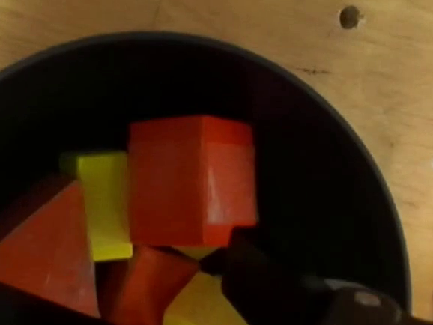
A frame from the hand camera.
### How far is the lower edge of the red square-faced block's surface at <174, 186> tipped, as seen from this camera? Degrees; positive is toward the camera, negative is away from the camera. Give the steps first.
Normal (right, down, forward): (-0.48, -0.04, -0.88)
Result: 1

